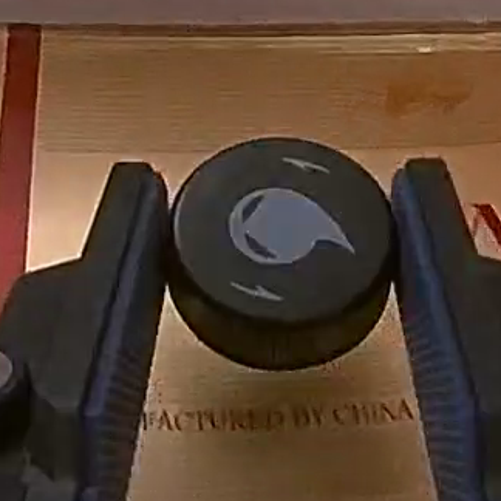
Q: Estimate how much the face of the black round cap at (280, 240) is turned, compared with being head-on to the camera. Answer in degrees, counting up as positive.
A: 22
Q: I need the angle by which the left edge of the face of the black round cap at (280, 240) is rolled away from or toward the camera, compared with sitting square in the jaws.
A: 0 degrees
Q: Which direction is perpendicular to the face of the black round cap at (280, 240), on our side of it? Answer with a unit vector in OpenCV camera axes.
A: (-0.01, -0.36, -0.93)
